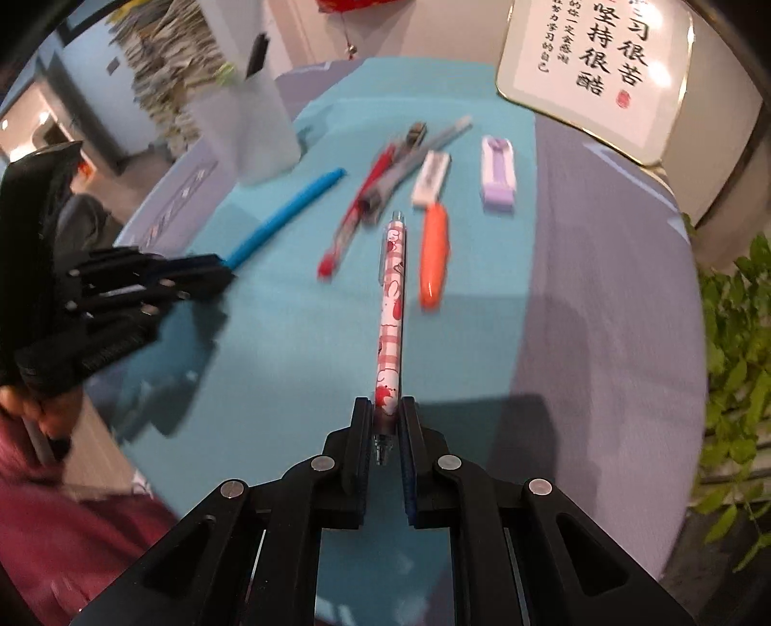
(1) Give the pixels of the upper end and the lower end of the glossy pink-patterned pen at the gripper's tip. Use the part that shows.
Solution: (396, 211) and (382, 465)
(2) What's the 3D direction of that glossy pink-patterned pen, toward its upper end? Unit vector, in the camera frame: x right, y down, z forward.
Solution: [0.06, -0.89, 0.45]
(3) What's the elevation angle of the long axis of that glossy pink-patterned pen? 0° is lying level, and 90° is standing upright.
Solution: 2 degrees
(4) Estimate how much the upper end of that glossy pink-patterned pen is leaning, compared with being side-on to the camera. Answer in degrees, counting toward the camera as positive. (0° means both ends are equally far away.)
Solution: -27
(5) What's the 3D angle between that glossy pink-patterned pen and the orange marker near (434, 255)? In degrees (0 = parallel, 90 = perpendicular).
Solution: 9 degrees
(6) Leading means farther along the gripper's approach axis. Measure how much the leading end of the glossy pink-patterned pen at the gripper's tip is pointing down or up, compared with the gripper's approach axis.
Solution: up by 51 degrees
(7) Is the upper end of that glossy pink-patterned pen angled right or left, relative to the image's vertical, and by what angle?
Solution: right by 3 degrees
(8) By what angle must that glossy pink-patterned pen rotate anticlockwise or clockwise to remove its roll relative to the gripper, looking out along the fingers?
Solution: turn it anticlockwise by 4 degrees
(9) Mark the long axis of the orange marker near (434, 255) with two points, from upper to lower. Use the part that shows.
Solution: (438, 202) and (429, 309)
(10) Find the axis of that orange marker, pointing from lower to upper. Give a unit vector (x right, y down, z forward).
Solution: [0.14, -0.93, 0.33]
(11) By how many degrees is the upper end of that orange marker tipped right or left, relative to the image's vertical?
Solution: right by 5 degrees
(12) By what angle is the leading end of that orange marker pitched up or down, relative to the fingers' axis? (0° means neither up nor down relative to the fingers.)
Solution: up by 59 degrees
